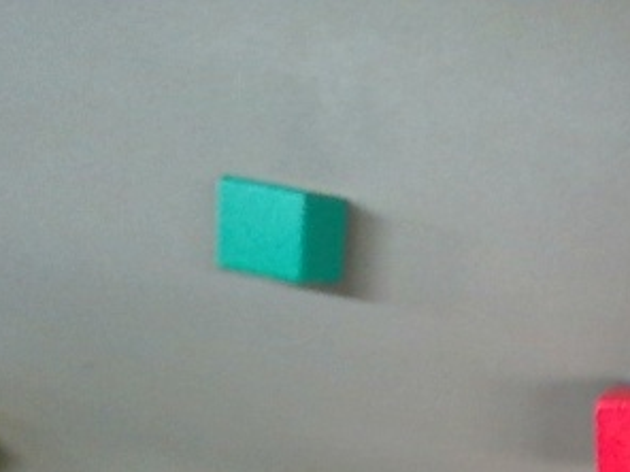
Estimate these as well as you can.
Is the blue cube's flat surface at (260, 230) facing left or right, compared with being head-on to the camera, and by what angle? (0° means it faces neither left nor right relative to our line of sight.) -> 30 degrees left.
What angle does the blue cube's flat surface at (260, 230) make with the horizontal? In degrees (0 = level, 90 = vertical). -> 2 degrees.
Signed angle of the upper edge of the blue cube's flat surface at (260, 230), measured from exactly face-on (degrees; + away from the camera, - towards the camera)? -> -1
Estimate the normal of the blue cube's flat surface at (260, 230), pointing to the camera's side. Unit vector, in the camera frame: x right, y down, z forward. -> [-0.45, 0.02, -0.89]
